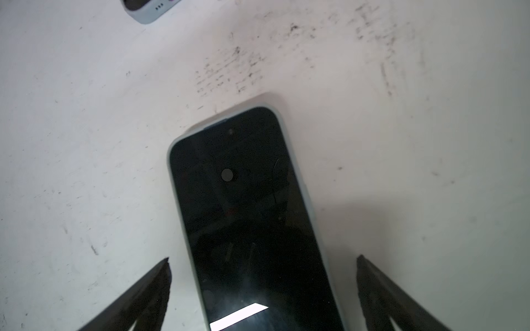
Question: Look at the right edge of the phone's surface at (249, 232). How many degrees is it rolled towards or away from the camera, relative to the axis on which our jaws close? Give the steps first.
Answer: Normal (right, down, forward): (-0.18, -0.03, -0.98)
Line between the fingertips: (1.00, 0.01, 0.00)
Result: towards the camera by 11 degrees

